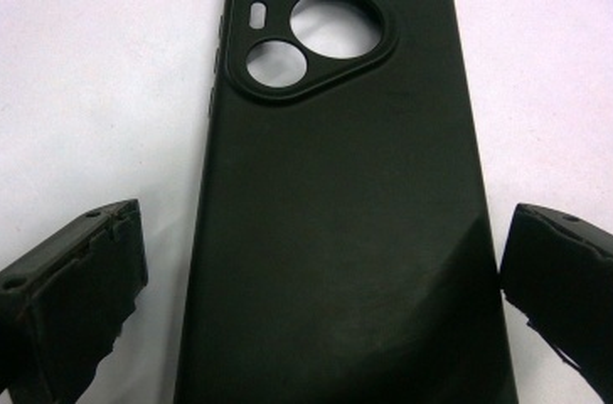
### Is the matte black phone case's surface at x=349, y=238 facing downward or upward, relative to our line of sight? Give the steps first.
Normal (right, down, forward): [0.14, -0.30, -0.94]
Result: Up.

